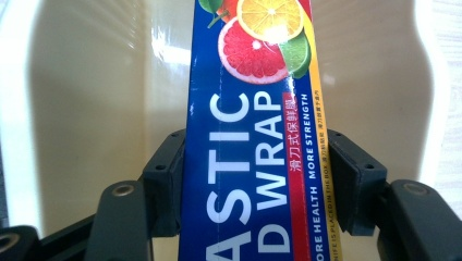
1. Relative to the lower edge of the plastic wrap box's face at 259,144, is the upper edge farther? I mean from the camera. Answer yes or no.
Yes.
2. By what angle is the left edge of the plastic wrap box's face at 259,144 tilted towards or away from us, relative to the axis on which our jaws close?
Towards us by 2°.
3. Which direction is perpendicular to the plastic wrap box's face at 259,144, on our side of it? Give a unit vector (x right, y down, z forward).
x=0.03, y=-0.24, z=-0.97
